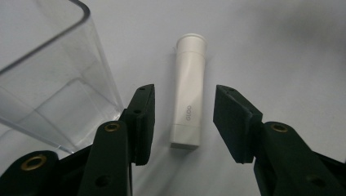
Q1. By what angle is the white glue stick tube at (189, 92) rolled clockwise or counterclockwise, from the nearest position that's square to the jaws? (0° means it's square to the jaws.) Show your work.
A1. Ends: upper (193, 34); lower (185, 148)
Axis, lower to upper (right, down, forward): (0.10, -0.90, 0.43)
Fingers: (0.00, -0.30, 0.95)
Result: CW by 8 degrees

